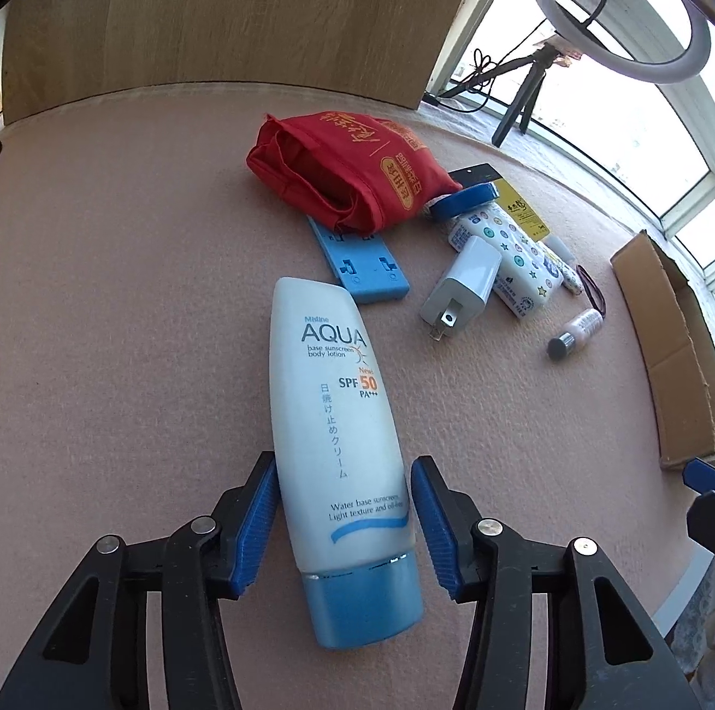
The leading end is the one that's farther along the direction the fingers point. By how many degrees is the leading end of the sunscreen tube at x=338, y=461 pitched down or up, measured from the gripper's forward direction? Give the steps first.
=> Ends: upper x=308, y=274; lower x=372, y=644
Axis, lower to upper (right, down, forward): [-0.18, -0.88, 0.43]
Fingers: [-0.04, -0.21, 0.98]
Result: 51 degrees up
